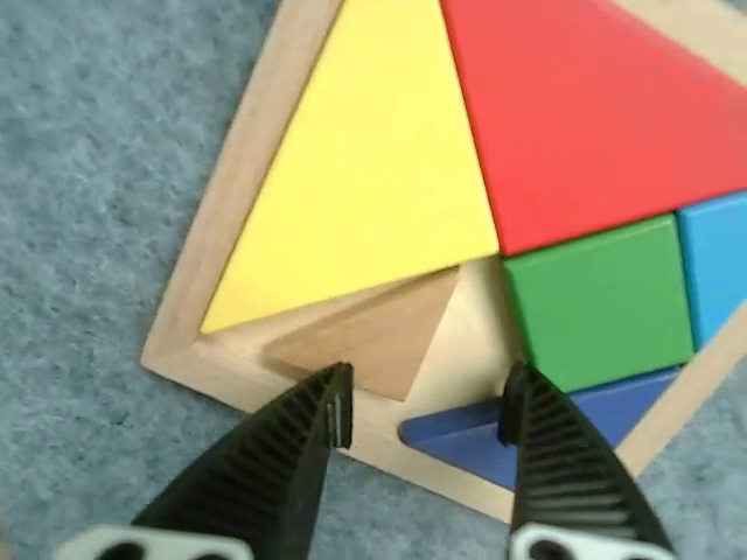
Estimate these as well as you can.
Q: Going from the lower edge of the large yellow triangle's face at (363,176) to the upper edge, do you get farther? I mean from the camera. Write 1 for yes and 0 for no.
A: 0
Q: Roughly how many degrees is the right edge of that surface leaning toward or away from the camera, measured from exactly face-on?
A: 3° toward the camera.
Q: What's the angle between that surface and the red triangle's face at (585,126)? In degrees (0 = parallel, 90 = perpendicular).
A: 1°.
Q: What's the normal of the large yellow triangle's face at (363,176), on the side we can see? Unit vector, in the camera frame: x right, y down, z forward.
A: (-0.04, 0.38, -0.93)
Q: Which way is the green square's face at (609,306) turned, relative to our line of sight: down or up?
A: Down.
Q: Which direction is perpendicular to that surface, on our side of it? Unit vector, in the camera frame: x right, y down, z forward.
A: (-0.04, 0.38, -0.93)
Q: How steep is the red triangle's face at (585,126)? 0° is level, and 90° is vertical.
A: 0°.
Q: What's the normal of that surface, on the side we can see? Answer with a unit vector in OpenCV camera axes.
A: (-0.05, 0.36, -0.93)
